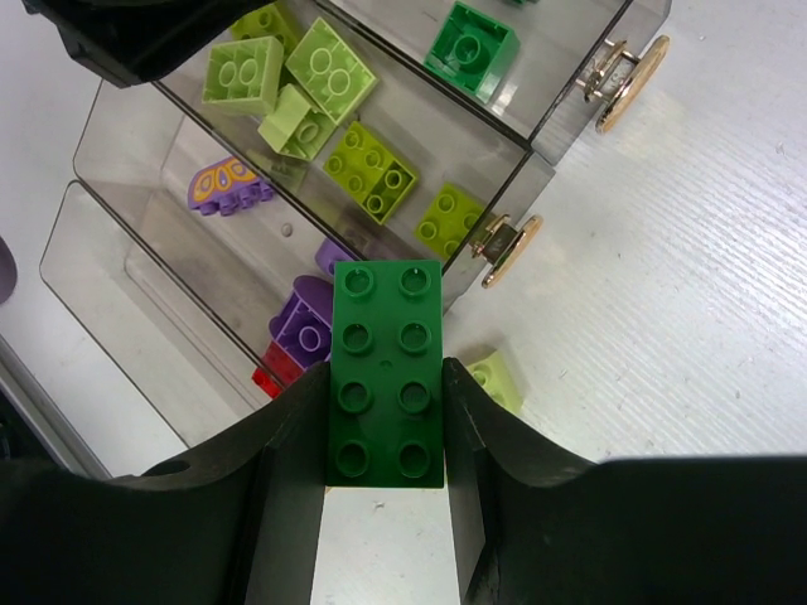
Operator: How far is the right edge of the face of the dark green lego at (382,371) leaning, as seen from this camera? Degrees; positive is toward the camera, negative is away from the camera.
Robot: 4
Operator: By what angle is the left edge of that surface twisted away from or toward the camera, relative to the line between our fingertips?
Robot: Away by 1 degree.
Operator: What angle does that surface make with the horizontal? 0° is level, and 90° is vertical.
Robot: 31 degrees.
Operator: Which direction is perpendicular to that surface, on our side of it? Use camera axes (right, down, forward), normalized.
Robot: (-0.03, -0.23, -0.97)
